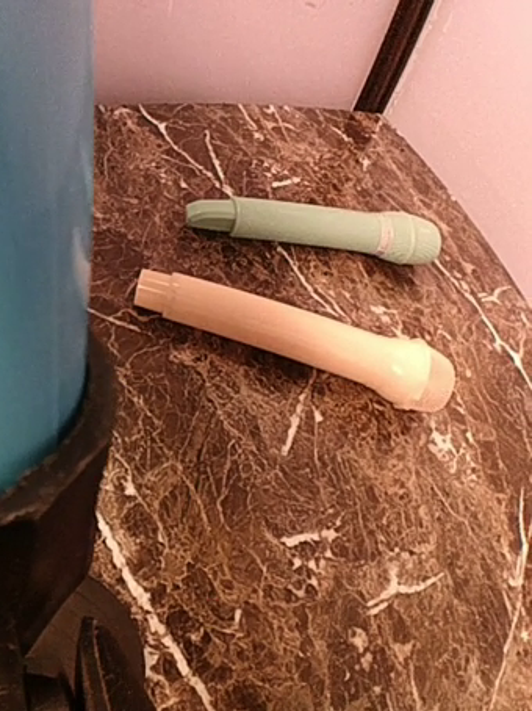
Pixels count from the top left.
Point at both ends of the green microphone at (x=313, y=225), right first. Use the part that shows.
(x=440, y=243) and (x=186, y=214)
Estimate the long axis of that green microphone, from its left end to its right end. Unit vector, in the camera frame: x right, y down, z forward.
x=0.93, y=0.03, z=0.36
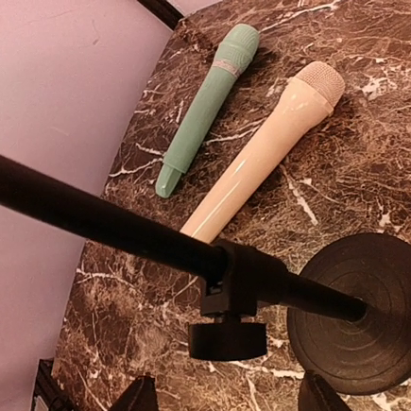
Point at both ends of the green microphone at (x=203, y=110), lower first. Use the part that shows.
(x=160, y=196) and (x=250, y=26)
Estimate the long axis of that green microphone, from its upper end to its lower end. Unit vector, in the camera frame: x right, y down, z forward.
x=-0.44, y=0.89, z=0.08
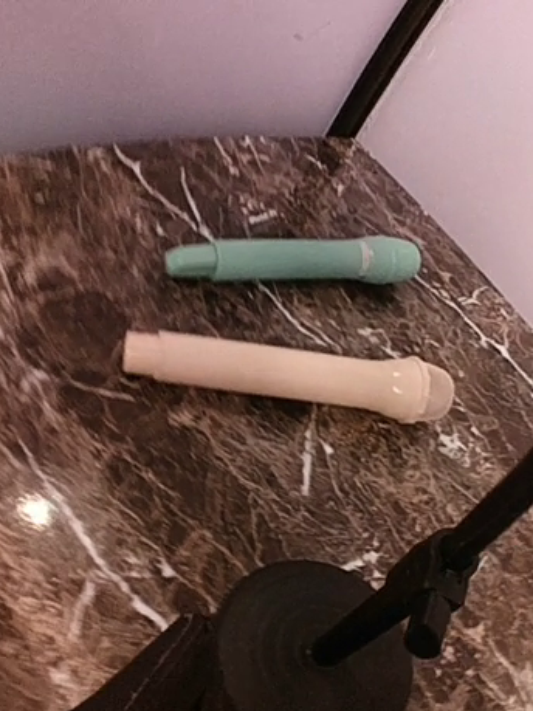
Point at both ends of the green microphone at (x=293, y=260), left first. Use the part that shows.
(x=166, y=263) and (x=420, y=262)
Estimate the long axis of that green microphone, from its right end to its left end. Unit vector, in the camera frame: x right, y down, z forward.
x=-0.91, y=0.09, z=-0.41
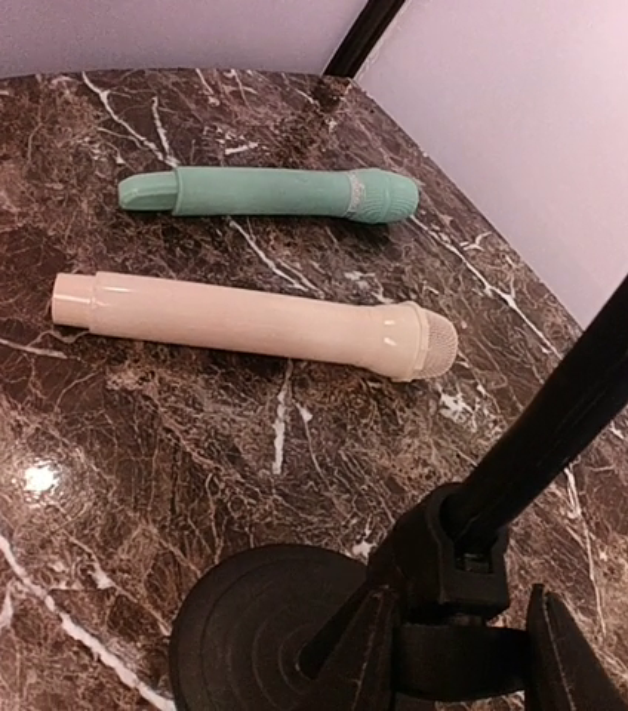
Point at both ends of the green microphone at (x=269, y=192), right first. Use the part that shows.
(x=418, y=203) and (x=119, y=189)
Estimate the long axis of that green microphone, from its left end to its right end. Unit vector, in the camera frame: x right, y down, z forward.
x=0.87, y=-0.12, z=0.48
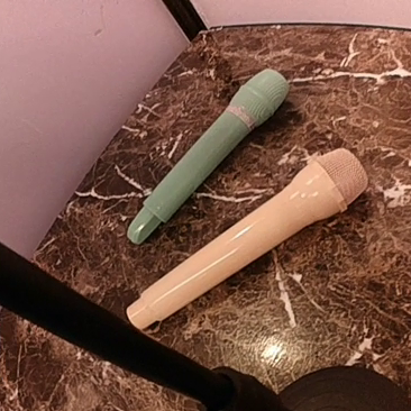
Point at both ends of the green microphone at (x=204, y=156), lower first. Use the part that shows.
(x=131, y=240) and (x=281, y=74)
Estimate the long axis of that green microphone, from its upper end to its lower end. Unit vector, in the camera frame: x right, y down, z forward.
x=-0.66, y=0.75, z=-0.04
